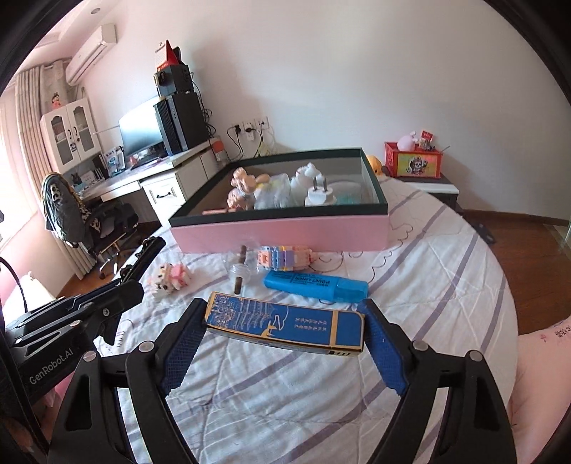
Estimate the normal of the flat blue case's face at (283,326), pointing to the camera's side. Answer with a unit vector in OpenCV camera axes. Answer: [-0.06, -0.67, -0.74]
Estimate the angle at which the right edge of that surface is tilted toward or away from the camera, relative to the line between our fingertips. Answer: Toward by 5°.
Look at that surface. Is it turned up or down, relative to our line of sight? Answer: Up.
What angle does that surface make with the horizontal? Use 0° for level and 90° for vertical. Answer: 14°.
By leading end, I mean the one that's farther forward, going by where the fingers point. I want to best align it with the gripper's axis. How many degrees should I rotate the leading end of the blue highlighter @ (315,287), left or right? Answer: Turn it right by 61°.
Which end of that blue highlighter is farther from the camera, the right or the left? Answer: Left.
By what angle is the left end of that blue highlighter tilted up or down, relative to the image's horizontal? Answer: Up by 10°.
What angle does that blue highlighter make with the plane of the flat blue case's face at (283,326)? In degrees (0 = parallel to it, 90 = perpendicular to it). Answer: 14°.
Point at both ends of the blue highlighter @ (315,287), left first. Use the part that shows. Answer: (263,277) and (368,295)
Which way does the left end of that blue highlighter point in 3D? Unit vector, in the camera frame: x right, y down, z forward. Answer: [-0.88, -0.07, 0.46]
